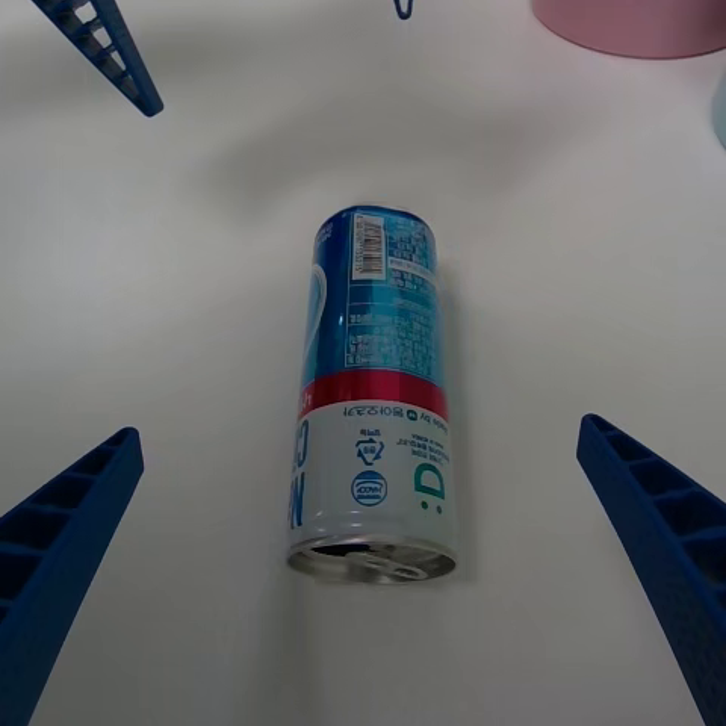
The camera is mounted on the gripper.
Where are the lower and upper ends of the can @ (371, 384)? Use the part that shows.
(364, 582) and (377, 206)

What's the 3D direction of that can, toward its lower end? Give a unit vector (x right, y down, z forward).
[-0.04, 0.87, -0.49]

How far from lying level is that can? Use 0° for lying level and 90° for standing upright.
1 degree

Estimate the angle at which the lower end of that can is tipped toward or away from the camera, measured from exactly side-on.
30 degrees toward the camera

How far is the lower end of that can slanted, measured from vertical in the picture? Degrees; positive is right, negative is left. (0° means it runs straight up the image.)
-2

